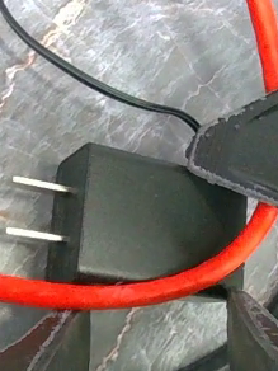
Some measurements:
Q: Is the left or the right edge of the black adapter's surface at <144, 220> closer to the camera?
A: the left edge
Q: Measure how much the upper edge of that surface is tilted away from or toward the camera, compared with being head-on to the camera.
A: away from the camera by 11°
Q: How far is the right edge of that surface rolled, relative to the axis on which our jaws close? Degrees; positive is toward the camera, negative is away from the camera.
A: -24
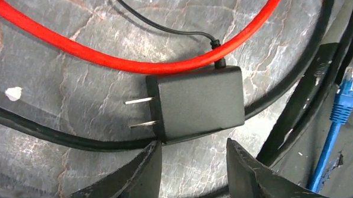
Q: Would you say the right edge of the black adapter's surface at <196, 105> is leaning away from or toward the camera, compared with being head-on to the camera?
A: away from the camera
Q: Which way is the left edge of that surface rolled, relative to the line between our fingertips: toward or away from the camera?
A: toward the camera
